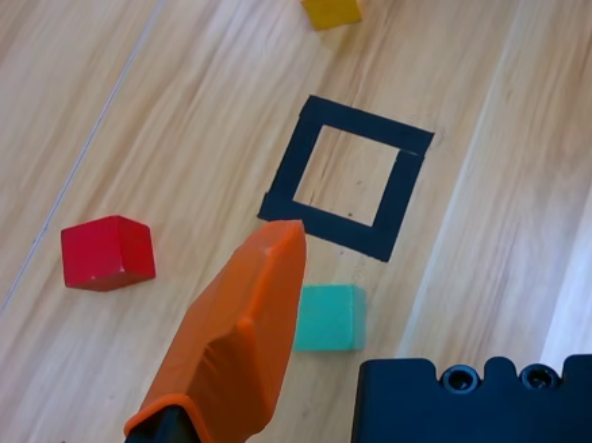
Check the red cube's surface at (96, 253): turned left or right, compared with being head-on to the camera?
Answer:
Left
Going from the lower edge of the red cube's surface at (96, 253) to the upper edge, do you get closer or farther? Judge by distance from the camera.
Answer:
Farther
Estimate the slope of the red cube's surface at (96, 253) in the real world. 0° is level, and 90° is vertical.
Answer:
1 degree
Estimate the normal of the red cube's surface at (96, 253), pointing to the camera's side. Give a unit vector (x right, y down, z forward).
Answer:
x=-0.31, y=-0.20, z=-0.93
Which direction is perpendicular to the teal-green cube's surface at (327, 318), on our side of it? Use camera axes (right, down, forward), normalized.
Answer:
x=-0.30, y=-0.21, z=-0.93
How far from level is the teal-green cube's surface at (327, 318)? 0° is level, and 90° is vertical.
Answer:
0 degrees
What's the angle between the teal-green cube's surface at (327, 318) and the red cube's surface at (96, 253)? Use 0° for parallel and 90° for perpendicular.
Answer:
1 degree
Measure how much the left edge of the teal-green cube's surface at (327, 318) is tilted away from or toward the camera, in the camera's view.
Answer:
15 degrees away
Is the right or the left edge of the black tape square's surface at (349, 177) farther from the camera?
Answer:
Left
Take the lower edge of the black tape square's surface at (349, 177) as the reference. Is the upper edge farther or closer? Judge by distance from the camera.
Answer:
Farther
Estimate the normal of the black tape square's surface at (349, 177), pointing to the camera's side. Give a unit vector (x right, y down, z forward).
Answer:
x=-0.30, y=-0.22, z=-0.93
